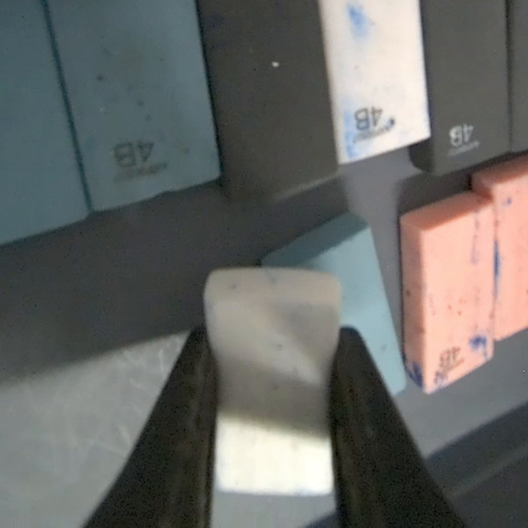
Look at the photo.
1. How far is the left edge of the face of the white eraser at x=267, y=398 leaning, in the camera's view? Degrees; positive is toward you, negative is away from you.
-3
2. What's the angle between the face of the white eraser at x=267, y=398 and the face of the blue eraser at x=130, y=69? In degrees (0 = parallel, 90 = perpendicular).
24 deg
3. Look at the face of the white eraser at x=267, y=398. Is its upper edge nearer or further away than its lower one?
nearer
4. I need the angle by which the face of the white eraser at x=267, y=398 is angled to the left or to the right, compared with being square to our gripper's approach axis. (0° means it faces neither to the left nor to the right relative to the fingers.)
to the left by 3 deg
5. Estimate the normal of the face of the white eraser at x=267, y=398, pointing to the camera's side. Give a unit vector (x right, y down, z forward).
[-0.05, 0.47, -0.88]
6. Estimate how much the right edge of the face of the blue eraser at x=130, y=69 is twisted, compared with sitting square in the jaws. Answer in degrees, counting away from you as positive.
21
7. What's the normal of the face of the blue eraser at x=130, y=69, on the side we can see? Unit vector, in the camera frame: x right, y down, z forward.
[0.36, 0.46, -0.81]
